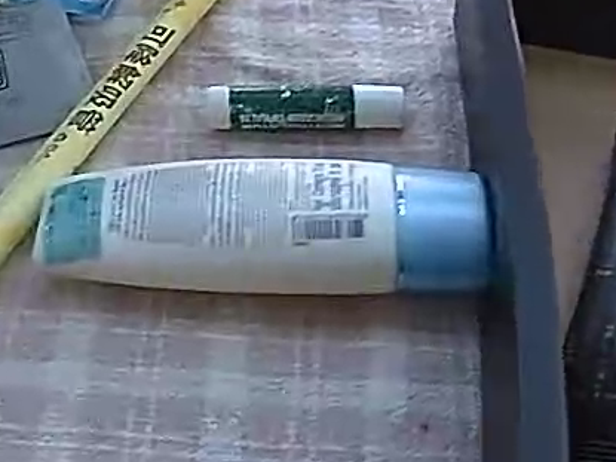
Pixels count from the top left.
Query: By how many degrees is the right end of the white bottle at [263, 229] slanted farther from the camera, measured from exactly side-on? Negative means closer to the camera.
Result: -6
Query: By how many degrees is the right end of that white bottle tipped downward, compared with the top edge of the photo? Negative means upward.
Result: -1
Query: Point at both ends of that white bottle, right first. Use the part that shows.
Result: [493, 228] and [31, 238]
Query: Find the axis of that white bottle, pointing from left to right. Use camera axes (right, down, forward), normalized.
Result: [1.00, -0.02, -0.05]
